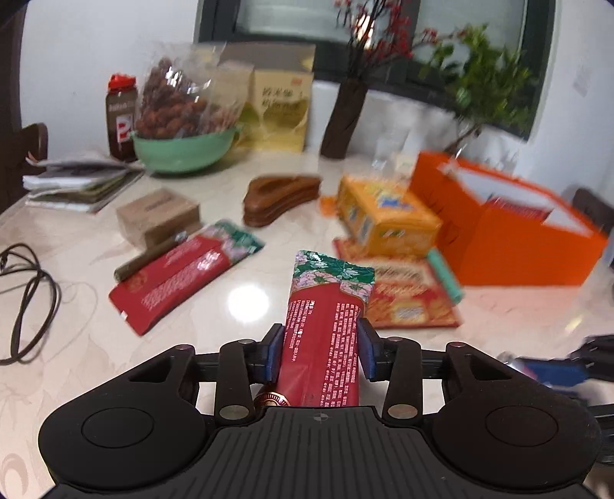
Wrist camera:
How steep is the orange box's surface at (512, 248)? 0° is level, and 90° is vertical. 88°
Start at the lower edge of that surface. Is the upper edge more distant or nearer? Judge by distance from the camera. Nearer
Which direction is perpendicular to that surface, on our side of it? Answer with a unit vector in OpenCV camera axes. x=0.05, y=0.62, z=-0.79
